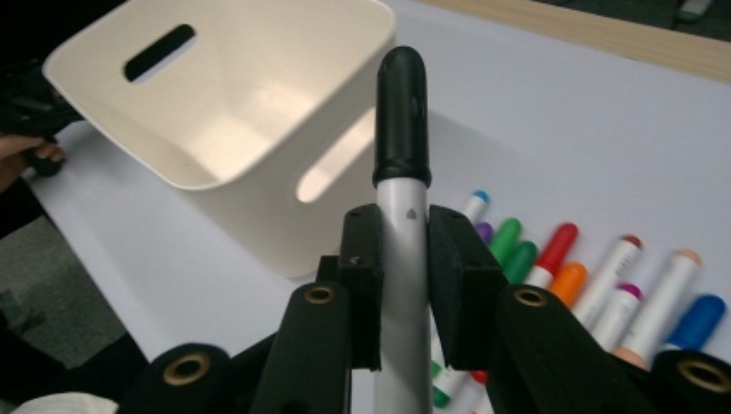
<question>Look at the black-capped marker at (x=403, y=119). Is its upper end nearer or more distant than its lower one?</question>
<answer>More distant.</answer>
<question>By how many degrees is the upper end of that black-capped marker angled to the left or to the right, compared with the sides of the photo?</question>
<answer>1° right.</answer>
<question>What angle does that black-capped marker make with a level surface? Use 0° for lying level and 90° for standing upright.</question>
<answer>16°.</answer>
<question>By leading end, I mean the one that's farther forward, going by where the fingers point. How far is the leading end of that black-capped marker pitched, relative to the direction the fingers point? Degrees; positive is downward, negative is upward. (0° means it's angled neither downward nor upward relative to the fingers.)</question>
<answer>-56</answer>
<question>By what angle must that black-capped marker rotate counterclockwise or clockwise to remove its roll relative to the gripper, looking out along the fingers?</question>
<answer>Turn it 3° CCW.</answer>
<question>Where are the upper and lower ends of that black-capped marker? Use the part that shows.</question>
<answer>(x=404, y=45) and (x=402, y=187)</answer>
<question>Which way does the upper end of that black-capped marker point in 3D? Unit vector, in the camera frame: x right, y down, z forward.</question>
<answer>x=0.04, y=-0.96, z=0.27</answer>
